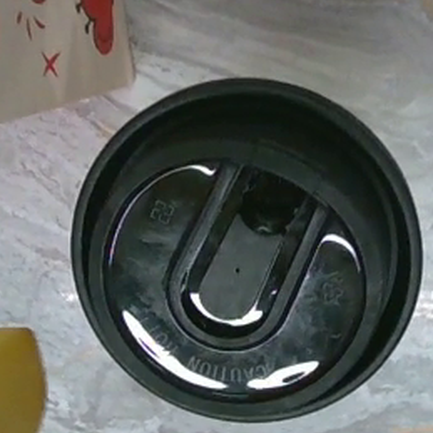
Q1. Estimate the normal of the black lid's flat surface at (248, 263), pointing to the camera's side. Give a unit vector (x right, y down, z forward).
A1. [-0.20, 0.32, -0.93]

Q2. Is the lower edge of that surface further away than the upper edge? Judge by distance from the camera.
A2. Yes

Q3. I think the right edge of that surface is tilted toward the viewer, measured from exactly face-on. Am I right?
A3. Yes

